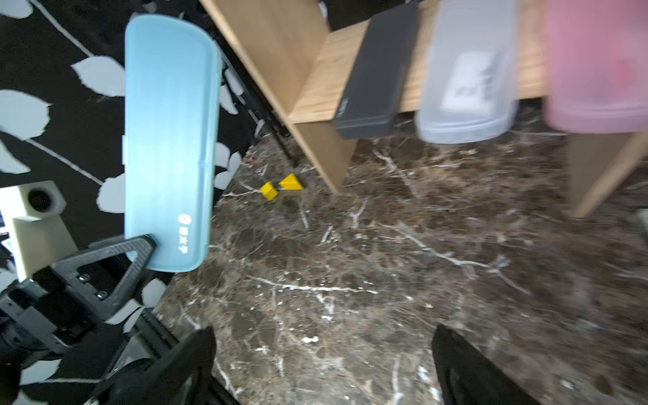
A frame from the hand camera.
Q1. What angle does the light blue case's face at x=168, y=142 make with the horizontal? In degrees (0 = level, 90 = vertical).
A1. 57°

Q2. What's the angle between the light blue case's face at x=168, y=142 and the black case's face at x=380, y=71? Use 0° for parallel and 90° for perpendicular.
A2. 57°

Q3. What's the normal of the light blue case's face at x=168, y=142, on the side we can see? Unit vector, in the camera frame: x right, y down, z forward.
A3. (0.18, 0.21, -0.96)

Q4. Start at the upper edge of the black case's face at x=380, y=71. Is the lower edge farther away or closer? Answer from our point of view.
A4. closer

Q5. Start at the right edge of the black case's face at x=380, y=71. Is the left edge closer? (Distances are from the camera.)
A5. no

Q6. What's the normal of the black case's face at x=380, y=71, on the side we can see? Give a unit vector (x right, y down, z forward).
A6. (-0.43, -0.50, -0.76)

